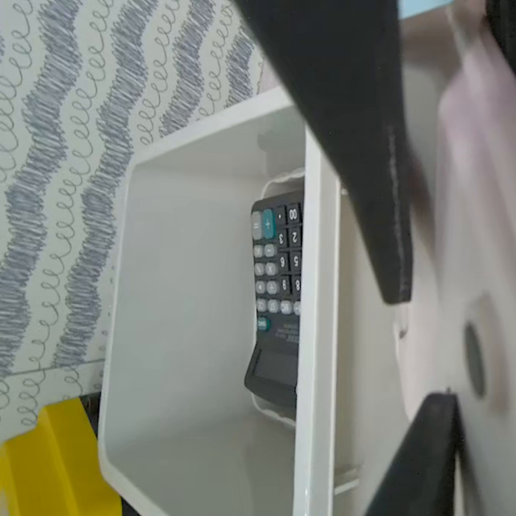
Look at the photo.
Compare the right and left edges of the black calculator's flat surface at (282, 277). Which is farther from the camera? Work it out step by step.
Normal (right, down, forward): (-0.91, 0.11, -0.40)
Result: the left edge
